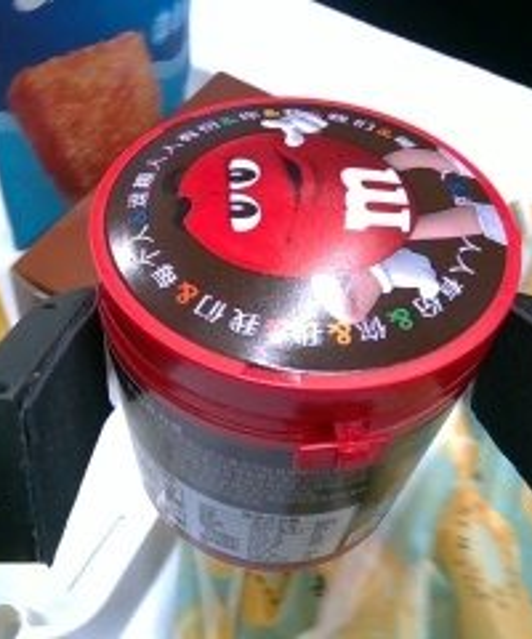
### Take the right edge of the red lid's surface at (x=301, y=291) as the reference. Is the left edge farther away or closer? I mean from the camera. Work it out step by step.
Normal (right, down, forward): x=0.08, y=-0.55, z=-0.83
Result: closer

